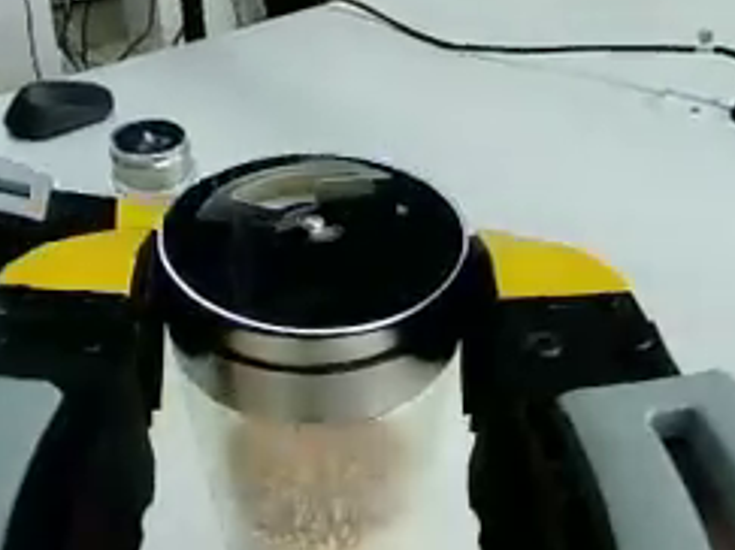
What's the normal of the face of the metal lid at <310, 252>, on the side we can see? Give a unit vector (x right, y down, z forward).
[0.03, -0.73, -0.69]
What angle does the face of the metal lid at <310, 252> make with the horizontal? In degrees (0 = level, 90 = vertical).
1°
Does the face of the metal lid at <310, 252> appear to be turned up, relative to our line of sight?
Yes
